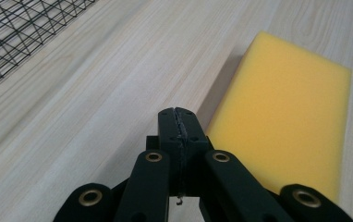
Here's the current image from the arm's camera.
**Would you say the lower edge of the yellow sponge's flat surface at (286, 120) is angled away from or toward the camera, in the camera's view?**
toward

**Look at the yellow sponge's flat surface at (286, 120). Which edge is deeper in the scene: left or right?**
right

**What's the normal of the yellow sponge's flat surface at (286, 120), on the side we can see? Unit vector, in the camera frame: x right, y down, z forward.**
x=0.17, y=-0.45, z=-0.88

